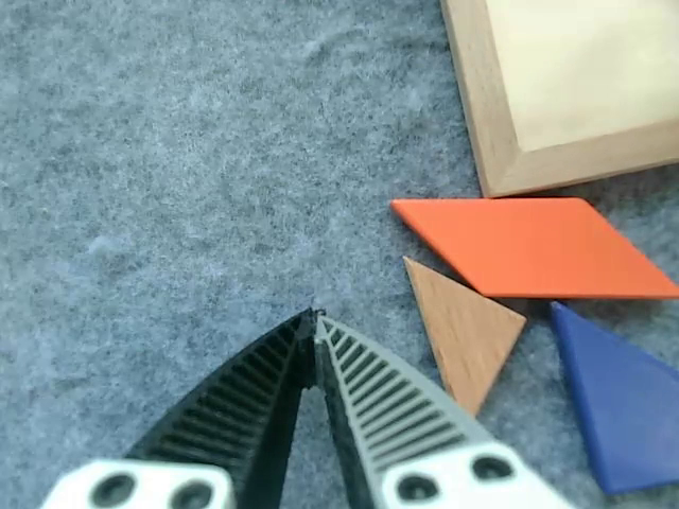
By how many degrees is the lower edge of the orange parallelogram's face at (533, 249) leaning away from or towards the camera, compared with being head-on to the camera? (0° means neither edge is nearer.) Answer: 6° towards the camera
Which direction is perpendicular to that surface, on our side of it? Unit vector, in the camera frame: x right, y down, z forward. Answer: (-0.12, -0.09, -0.99)
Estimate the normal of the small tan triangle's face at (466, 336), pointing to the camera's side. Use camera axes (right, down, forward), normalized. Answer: (-0.12, -0.08, -0.99)
